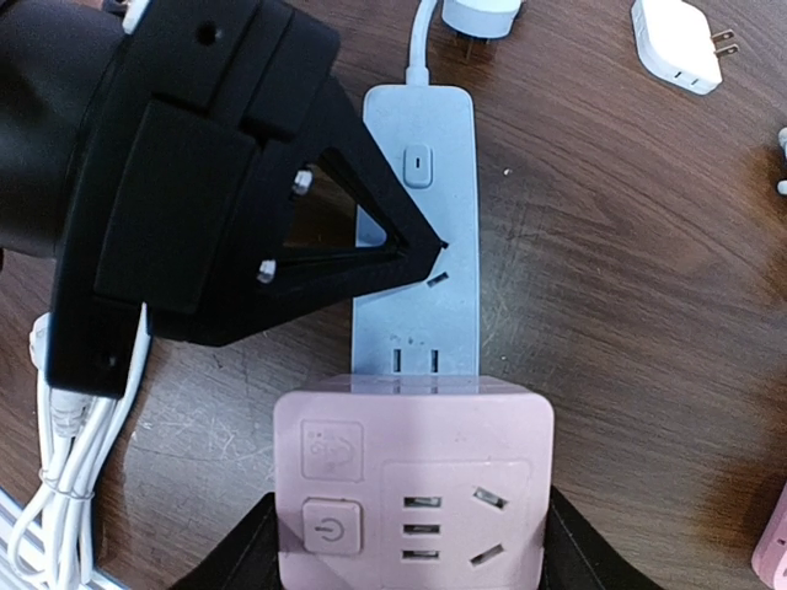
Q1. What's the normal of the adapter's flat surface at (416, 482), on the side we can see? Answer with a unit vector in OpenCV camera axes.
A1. [-0.02, -0.15, -0.99]

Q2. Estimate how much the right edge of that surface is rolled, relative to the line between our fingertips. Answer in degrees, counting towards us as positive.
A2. 0

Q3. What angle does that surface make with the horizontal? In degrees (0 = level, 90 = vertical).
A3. 3 deg.

